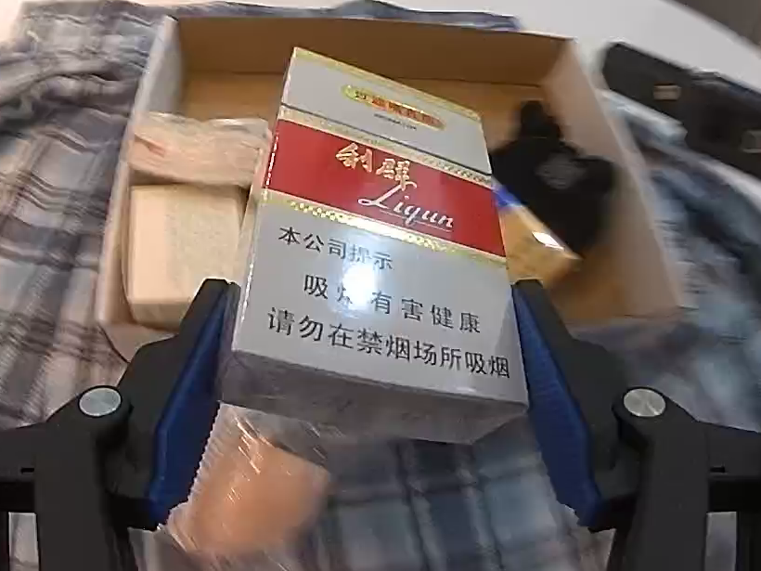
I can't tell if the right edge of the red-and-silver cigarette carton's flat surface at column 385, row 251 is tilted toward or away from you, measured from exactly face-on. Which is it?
away
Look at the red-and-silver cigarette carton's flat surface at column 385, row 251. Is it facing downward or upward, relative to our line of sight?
up
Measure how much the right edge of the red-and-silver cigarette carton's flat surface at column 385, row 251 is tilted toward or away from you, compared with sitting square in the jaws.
away by 20 degrees
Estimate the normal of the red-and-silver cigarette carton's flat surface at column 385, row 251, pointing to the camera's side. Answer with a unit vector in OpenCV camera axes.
(0.37, -0.50, -0.78)
